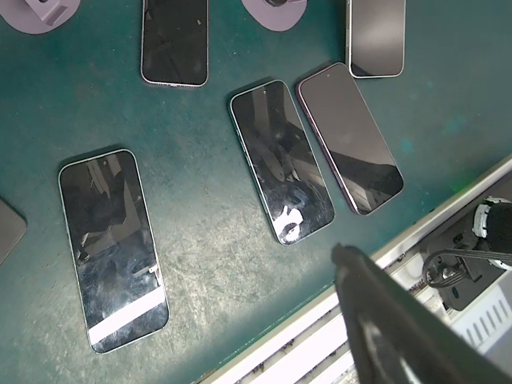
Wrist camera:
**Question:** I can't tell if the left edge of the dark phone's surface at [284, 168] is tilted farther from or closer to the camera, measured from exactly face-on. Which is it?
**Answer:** Closer.

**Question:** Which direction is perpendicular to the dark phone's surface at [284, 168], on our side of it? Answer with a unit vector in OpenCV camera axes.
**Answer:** (0.44, 0.06, -0.89)

